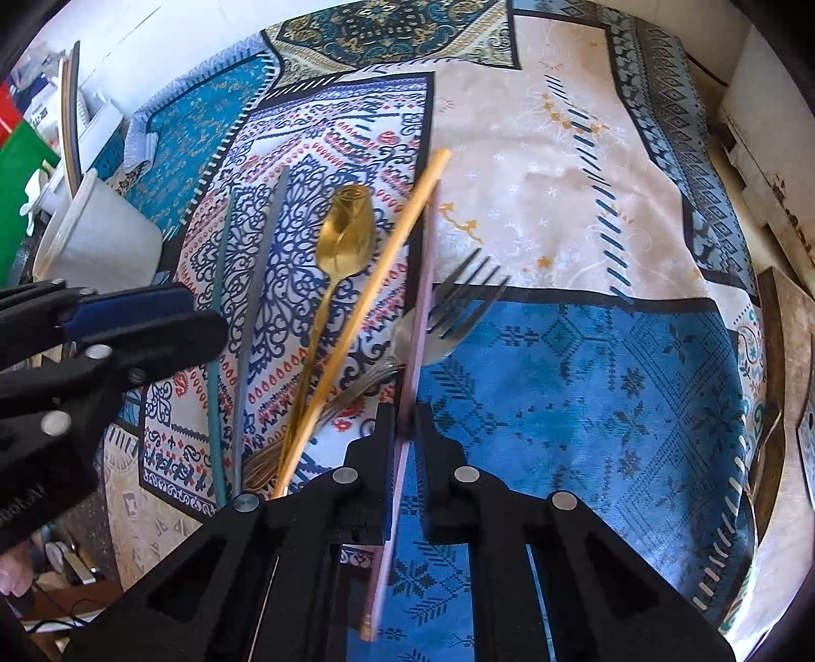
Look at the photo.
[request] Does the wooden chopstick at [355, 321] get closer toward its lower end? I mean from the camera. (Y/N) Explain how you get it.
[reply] Ends: lower [275, 498]; upper [447, 149]
Axis, upper to lower (right, down, forward): x=-0.41, y=0.89, z=-0.17
Result: Y
